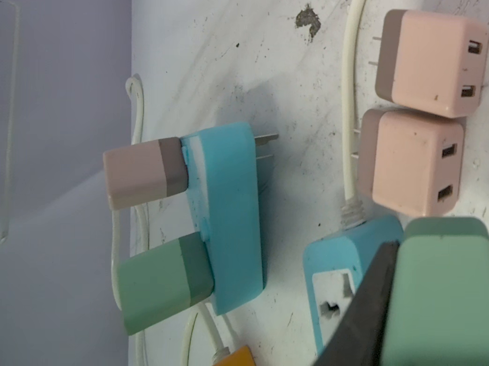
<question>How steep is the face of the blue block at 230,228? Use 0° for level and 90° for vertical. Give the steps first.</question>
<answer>Normal (right, down, forward): x=0.24, y=0.41, z=-0.88
Up: x=-0.91, y=0.14, z=-0.38
Result: 80 degrees</answer>
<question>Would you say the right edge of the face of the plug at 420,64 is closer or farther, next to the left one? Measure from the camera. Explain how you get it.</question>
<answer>Normal (right, down, forward): x=-0.89, y=0.15, z=-0.42
Result: closer</answer>
